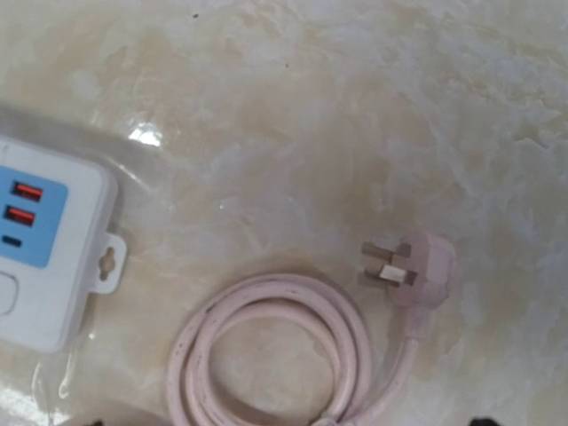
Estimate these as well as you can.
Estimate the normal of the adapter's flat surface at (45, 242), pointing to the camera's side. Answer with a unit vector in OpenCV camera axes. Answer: x=0.22, y=-0.06, z=-0.97
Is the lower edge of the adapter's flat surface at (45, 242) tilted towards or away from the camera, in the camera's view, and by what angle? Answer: 0°
